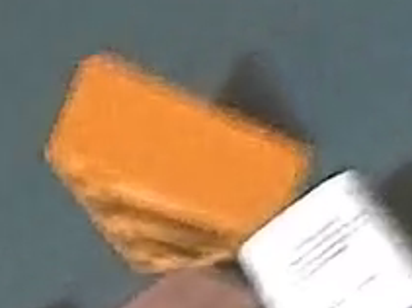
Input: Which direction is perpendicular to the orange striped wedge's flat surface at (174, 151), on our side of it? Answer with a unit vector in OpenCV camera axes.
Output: [0.25, -0.51, -0.82]
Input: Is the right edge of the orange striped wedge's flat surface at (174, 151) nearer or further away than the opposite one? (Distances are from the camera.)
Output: Further away
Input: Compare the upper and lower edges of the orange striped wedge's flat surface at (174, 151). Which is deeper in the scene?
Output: Upper
